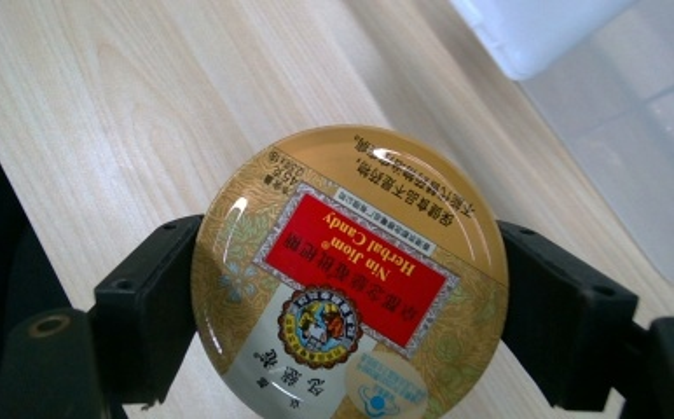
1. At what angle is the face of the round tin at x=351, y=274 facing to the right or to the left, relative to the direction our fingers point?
3 degrees to the left
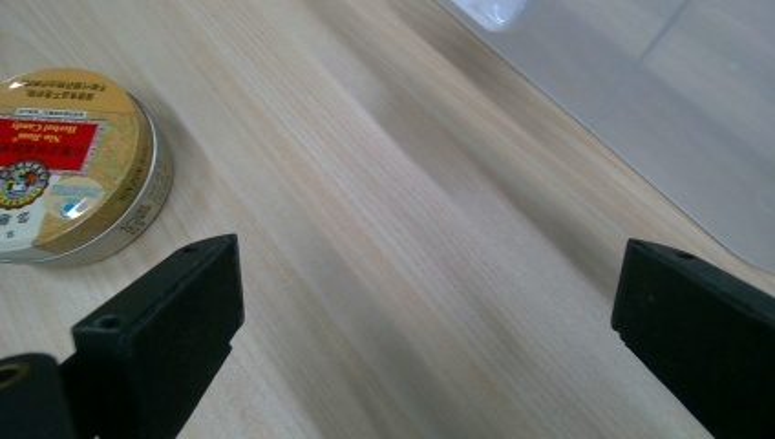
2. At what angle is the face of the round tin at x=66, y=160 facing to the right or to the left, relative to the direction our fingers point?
1 degree to the left
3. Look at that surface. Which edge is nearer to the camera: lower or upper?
the lower edge
